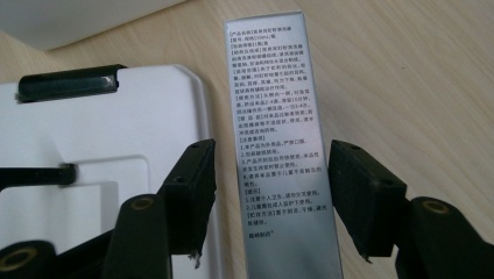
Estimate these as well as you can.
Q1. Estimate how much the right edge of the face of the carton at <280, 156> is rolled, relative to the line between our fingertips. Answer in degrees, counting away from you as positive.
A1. -2

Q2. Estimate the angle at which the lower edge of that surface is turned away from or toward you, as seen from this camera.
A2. toward me by 6°

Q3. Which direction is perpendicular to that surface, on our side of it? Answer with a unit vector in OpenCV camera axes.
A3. x=-0.02, y=-0.17, z=-0.99

